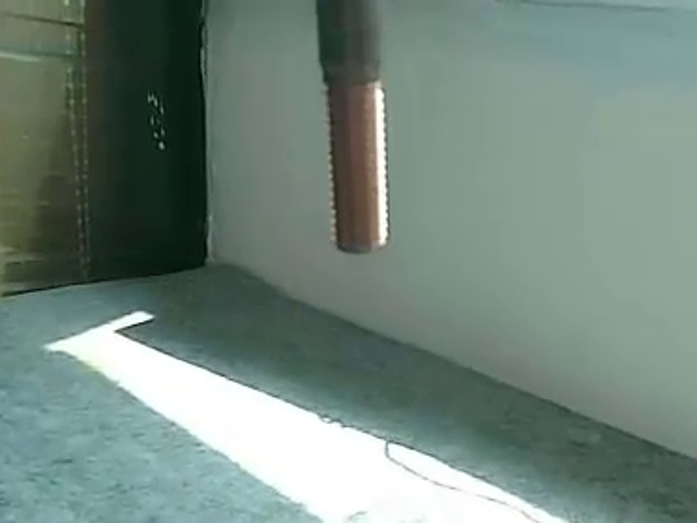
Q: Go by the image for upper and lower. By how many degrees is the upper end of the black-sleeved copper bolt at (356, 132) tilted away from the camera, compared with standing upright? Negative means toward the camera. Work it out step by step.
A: Ends: upper (350, 0); lower (362, 252)
Axis, lower to upper (right, down, forward): [-0.04, -0.95, -0.30]
Up: [0.06, -0.96, -0.26]
Result: -3
